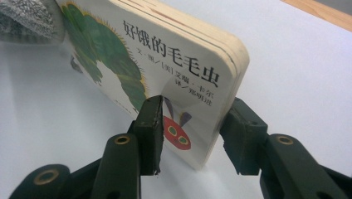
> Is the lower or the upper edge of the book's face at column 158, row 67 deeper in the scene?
the lower edge
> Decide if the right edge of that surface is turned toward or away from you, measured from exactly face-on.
toward me
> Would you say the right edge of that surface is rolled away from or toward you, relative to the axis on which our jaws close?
toward me
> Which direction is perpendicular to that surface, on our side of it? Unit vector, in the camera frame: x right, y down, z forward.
x=-0.64, y=0.55, z=-0.53
